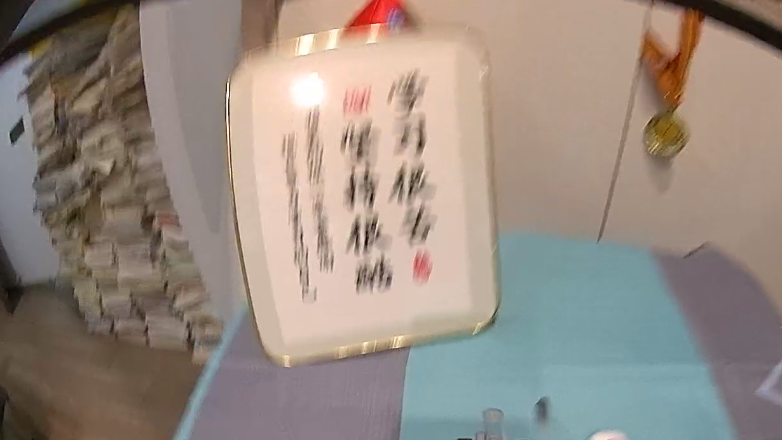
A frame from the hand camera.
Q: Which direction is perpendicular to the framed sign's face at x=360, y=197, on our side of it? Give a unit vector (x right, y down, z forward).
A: x=0.03, y=0.04, z=-1.00
